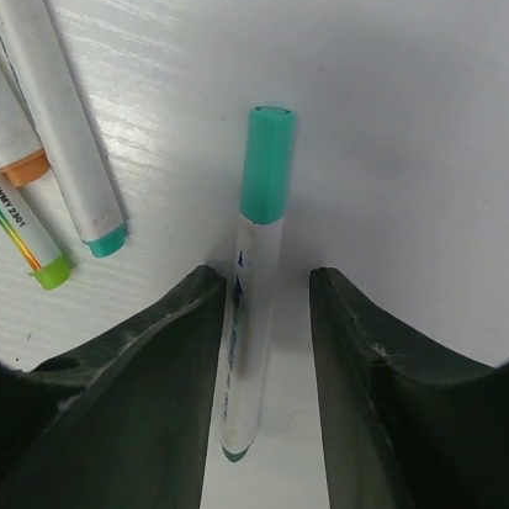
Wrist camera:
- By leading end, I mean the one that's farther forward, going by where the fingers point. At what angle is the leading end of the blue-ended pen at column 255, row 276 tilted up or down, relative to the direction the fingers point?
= up by 63°
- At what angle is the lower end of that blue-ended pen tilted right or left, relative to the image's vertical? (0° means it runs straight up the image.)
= left by 6°
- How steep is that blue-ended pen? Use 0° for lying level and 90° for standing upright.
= 0°
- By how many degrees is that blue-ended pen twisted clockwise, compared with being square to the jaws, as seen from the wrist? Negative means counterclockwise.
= 6
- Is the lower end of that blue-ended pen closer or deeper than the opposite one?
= deeper
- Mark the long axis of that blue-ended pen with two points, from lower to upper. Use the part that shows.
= column 236, row 461 and column 273, row 106
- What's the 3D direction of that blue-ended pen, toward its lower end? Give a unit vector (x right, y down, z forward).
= [-0.09, 0.88, 0.46]
